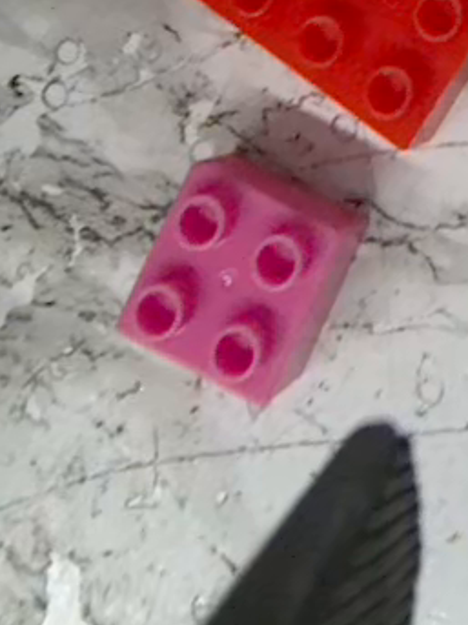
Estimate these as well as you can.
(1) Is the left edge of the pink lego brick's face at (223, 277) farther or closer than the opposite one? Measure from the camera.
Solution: Farther
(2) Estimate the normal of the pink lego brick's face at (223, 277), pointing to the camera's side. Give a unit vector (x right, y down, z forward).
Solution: x=-0.36, y=0.13, z=-0.92
